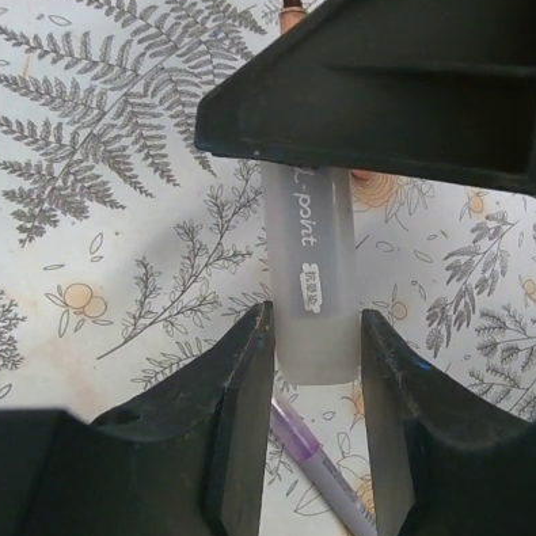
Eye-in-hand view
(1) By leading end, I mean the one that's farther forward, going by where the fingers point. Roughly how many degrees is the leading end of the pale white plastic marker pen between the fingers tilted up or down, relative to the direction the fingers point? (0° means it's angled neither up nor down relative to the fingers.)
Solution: Up by 38 degrees.
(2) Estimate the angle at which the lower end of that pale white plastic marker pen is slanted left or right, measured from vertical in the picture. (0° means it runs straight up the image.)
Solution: Right by 3 degrees.
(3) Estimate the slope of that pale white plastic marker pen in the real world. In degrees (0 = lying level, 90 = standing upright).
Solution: 10 degrees.
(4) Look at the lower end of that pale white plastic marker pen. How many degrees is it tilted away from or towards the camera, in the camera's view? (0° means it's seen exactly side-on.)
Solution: 0 degrees.
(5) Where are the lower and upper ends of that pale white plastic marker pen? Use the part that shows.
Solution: (319, 385) and (306, 159)
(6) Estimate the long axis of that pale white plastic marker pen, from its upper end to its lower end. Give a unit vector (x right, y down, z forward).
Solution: [0.05, 1.00, -0.02]
